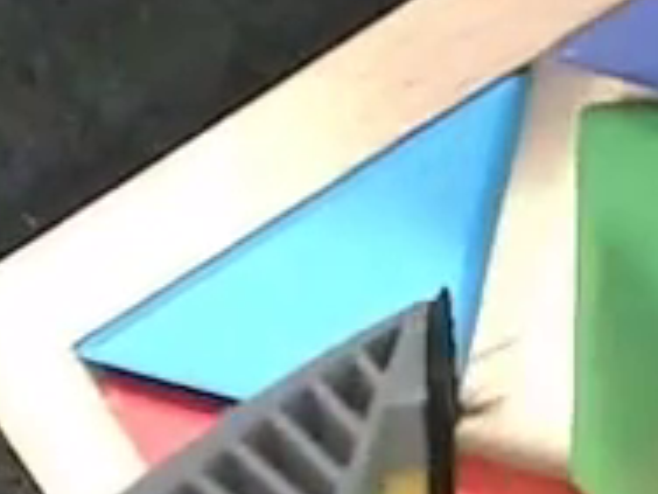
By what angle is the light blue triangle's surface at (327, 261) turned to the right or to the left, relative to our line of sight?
15 degrees left.
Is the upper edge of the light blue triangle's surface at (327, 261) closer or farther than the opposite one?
Closer.
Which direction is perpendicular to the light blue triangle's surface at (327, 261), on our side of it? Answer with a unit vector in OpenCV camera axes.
[-0.25, 0.28, -0.93]
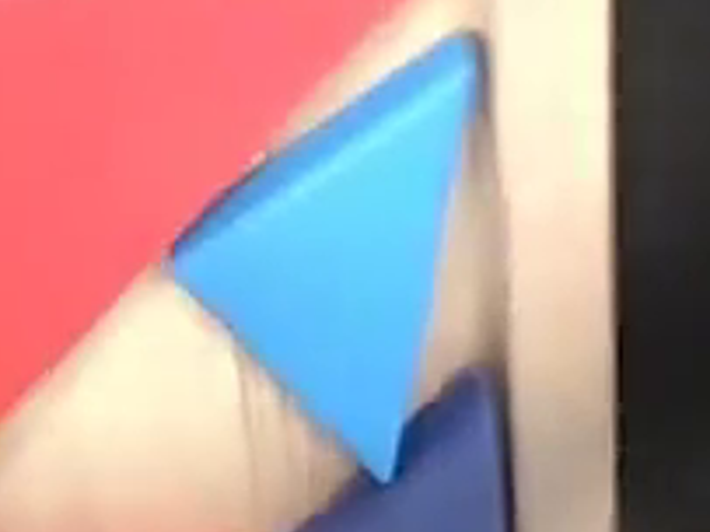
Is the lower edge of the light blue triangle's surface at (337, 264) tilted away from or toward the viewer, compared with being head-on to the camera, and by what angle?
32 degrees away.
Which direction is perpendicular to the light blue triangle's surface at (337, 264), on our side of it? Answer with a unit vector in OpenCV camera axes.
[0.11, 0.53, -0.84]
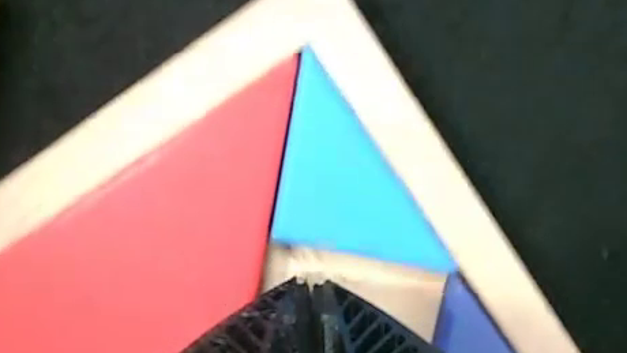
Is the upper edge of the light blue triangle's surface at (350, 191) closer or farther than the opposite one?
Closer.
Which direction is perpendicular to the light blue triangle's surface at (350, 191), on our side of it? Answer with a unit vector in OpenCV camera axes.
[-0.01, 0.20, -0.98]
